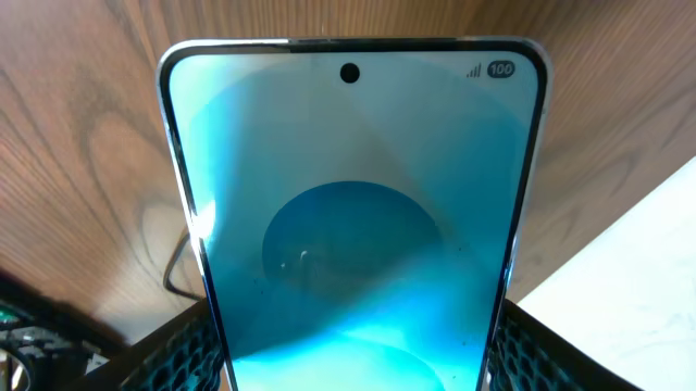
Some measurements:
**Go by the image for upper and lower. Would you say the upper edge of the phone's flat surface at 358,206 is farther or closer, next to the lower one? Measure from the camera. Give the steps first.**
Normal (right, down, forward): x=-0.07, y=0.40, z=-0.92
Result: Closer

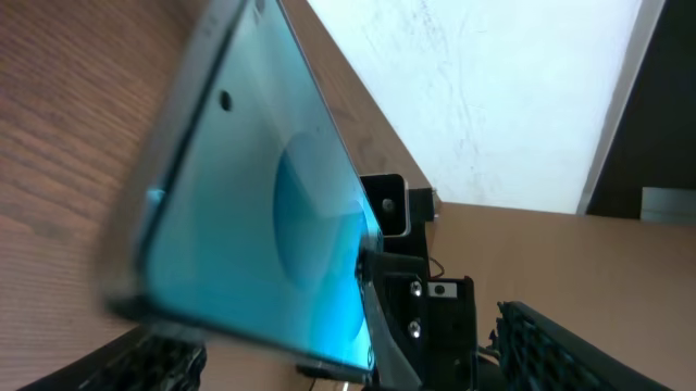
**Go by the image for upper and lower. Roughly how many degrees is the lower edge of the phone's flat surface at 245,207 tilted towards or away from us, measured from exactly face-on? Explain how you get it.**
Normal (right, down, forward): x=0.96, y=-0.01, z=-0.30
Result: 1° away

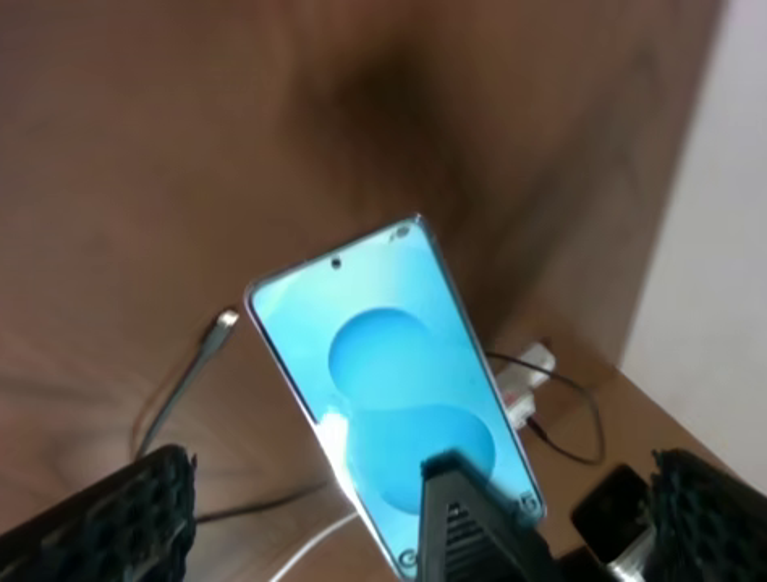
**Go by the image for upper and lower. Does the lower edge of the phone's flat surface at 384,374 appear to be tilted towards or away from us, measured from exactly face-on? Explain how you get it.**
Normal (right, down, forward): x=0.06, y=0.26, z=-0.96
Result: Away

